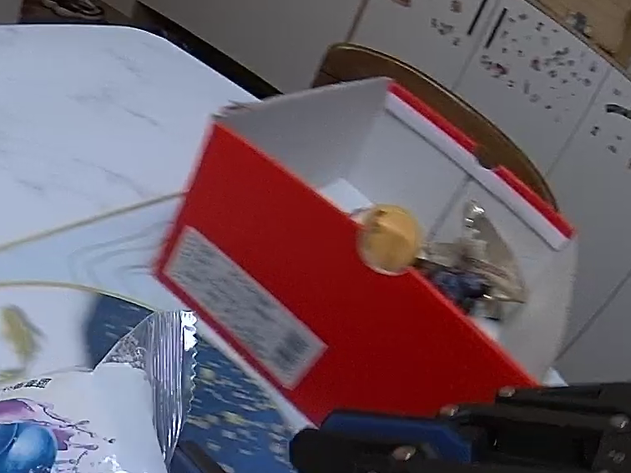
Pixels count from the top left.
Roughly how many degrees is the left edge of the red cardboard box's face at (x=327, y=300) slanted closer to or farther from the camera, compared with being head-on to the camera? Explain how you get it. Normal (right, down, forward): (-0.45, 0.27, -0.85)
Result: Farther from the camera by 28 degrees.
